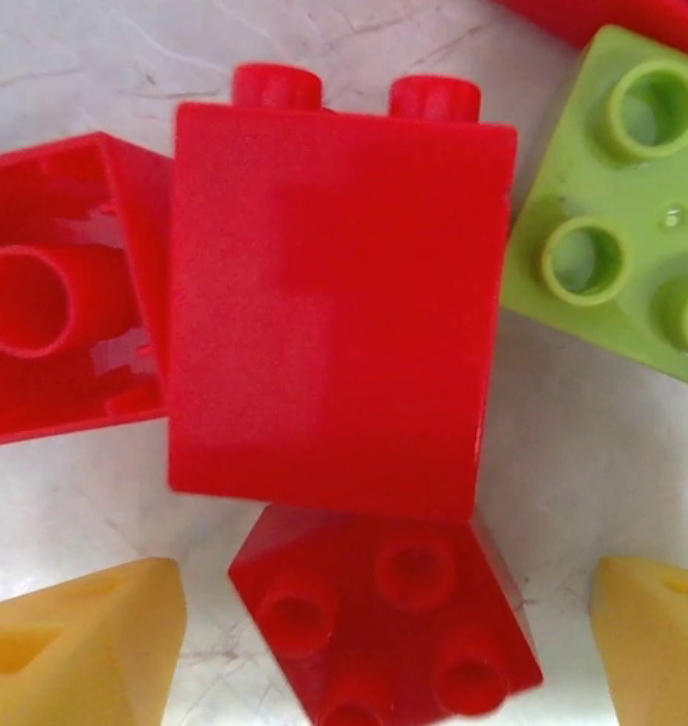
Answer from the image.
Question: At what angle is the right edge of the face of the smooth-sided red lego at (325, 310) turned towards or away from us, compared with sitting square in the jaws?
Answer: 4 degrees towards

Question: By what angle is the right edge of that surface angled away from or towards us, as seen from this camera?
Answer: 9 degrees towards

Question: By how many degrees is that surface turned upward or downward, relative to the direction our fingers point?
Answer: 15 degrees up

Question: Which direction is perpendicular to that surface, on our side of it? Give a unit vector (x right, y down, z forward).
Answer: [-0.12, 0.18, -0.98]

